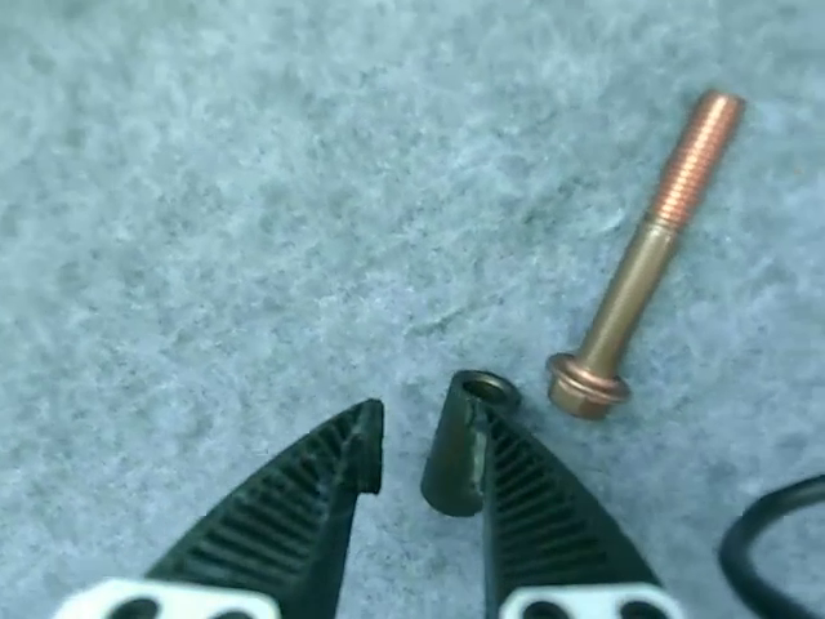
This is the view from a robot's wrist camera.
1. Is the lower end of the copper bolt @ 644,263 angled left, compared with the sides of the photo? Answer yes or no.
yes
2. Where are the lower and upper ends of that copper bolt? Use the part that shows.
571,414 and 726,93
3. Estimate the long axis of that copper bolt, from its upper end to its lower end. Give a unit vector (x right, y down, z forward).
[-0.31, 0.89, 0.33]
